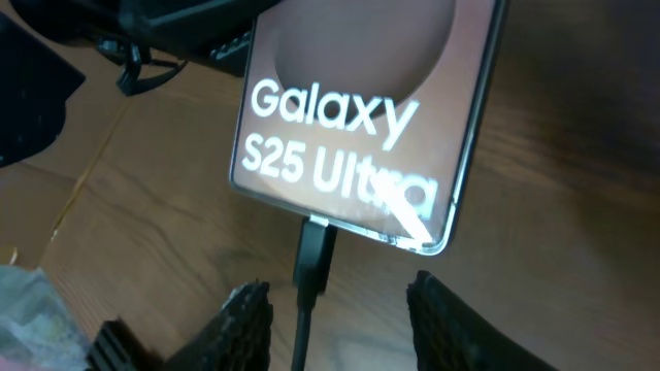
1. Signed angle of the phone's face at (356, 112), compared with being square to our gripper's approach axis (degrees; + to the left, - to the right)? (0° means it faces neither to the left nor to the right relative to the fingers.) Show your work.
Normal (right, down, forward): (-0.44, -0.05, -0.90)
Fingers: (0.00, -0.42, 0.91)
Result: 29
